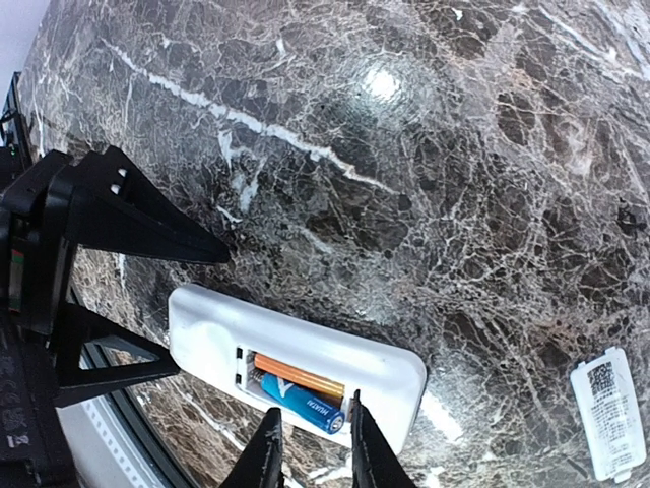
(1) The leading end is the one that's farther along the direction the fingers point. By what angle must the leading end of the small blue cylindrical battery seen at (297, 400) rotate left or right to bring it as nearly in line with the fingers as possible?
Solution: turn it 51° right
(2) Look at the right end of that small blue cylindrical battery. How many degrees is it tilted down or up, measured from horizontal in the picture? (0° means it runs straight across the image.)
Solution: 31° down
